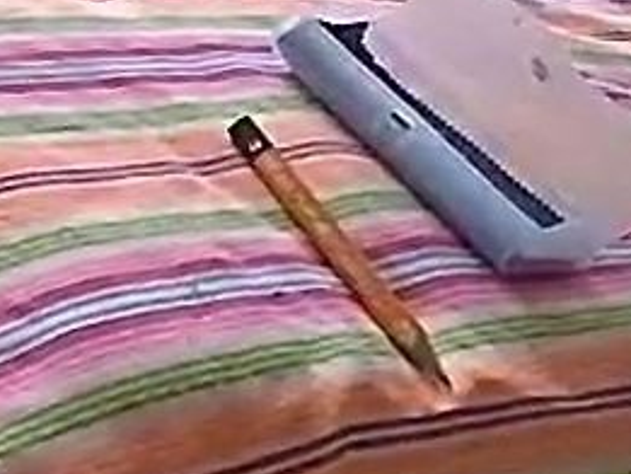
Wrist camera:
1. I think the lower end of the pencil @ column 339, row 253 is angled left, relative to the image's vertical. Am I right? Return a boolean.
false
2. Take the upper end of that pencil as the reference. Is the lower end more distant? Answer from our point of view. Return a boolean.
false
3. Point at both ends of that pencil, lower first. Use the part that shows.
column 446, row 386 and column 232, row 122
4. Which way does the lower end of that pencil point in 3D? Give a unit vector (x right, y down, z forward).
(0.50, 0.63, -0.59)
